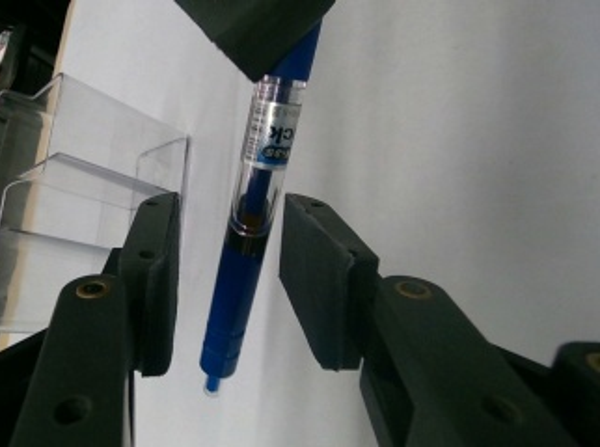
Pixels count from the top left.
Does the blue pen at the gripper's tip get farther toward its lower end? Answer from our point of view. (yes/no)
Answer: Yes
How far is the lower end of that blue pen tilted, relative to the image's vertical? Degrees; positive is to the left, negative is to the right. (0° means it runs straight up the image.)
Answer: 13
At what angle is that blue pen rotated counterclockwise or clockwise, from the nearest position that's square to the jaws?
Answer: 10 deg clockwise
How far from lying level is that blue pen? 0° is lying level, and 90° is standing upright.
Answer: 20 deg
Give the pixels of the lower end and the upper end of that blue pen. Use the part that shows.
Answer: column 210, row 394 and column 296, row 21
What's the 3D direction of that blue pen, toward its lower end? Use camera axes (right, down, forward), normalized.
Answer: x=-0.25, y=0.91, z=0.34
